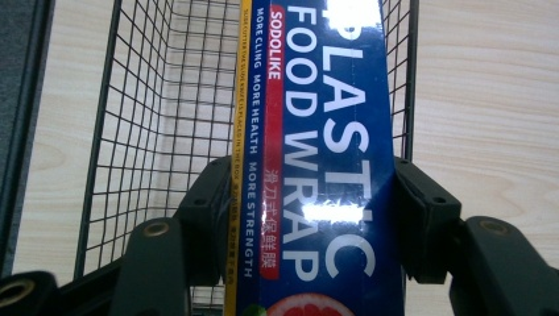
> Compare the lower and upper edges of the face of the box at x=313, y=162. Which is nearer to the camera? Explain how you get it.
Normal (right, down, forward): (0.08, -0.24, -0.97)
Result: lower
